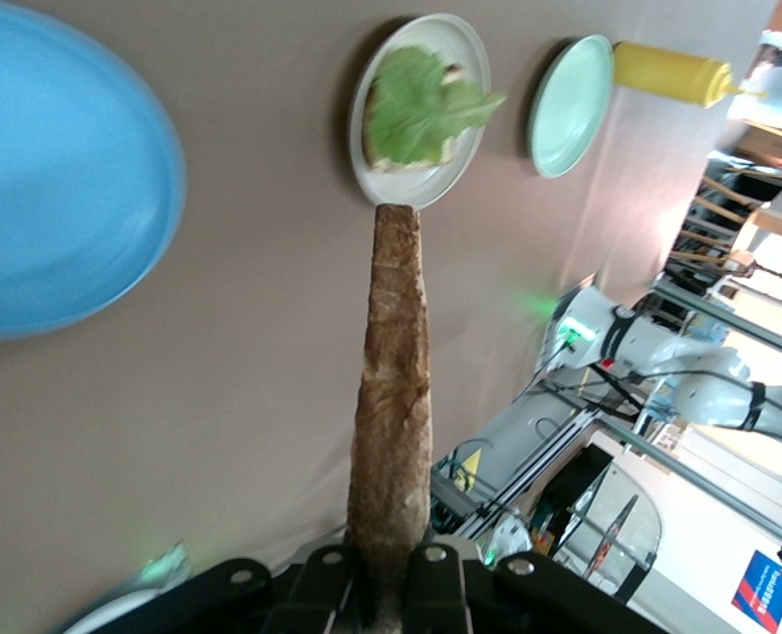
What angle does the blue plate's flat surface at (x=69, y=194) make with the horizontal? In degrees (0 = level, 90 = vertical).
3°
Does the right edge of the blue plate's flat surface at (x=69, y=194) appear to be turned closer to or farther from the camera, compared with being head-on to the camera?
farther
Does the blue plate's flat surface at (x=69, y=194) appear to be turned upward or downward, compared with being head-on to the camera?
down
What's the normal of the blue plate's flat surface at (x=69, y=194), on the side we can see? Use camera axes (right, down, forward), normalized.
(0.65, 0.46, -0.61)
